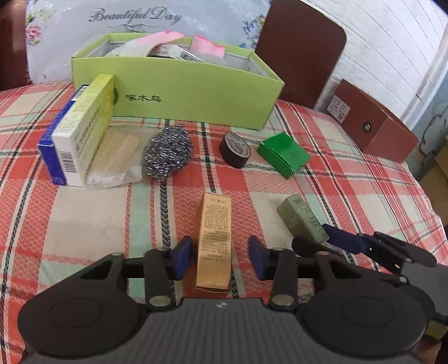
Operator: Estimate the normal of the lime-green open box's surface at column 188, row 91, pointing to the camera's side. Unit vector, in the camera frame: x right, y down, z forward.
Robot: x=0.15, y=0.80, z=-0.59
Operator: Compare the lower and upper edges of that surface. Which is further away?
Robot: The lower edge.
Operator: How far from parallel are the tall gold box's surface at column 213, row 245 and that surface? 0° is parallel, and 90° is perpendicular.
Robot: 85 degrees.
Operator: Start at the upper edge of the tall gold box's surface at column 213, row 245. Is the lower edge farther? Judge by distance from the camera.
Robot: No.
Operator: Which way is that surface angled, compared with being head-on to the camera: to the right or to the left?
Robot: To the right.
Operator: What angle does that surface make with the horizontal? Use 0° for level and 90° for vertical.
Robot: 5 degrees.
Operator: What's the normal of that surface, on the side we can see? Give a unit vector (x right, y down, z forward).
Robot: x=0.20, y=-0.67, z=-0.71
